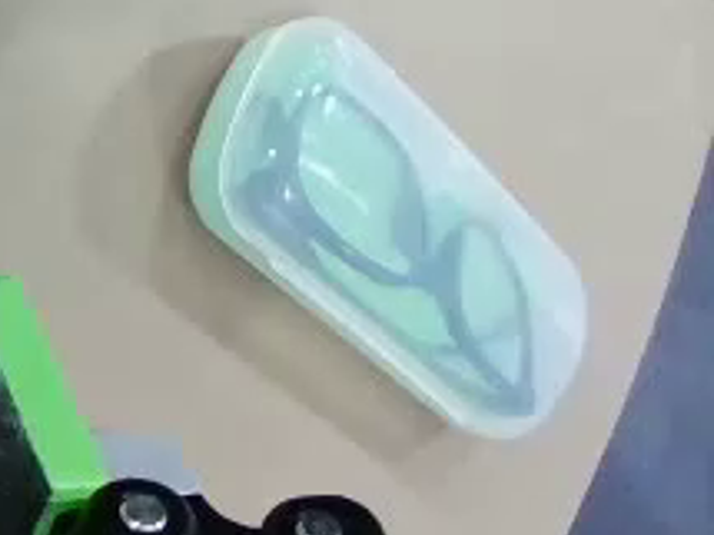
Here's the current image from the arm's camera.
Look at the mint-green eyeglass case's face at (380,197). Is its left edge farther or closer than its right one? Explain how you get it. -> Normal (right, down, forward): (0.73, -0.02, -0.68)
Result: Closer
